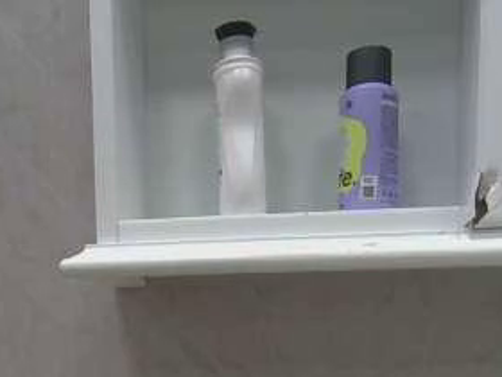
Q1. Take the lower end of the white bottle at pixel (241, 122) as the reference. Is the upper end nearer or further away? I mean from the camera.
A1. Further away.

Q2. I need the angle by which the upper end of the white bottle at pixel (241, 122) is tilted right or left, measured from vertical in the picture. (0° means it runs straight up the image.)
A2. Left by 2 degrees.

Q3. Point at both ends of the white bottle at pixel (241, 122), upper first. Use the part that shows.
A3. (237, 21) and (244, 213)

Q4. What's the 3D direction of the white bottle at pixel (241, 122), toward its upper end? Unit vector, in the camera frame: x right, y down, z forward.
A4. [-0.04, -0.96, 0.26]

